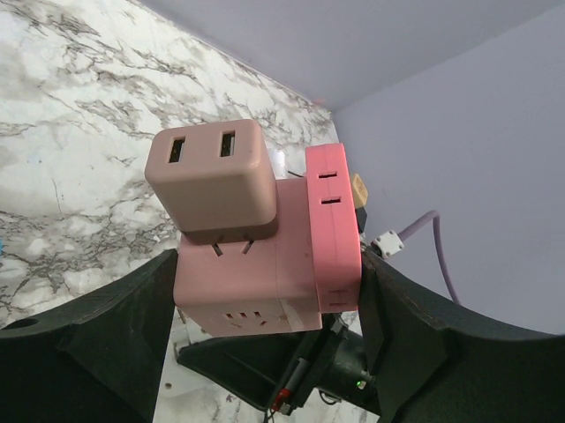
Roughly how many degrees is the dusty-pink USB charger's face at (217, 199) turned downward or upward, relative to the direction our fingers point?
2 deg downward
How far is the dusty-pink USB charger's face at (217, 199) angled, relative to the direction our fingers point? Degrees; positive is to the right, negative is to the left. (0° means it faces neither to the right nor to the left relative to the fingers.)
0
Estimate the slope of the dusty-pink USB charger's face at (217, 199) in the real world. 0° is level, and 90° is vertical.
84 deg
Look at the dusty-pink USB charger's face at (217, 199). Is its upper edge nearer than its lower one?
Yes
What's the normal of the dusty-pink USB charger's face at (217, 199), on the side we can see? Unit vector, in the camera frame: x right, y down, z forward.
x=0.00, y=0.78, z=-0.63
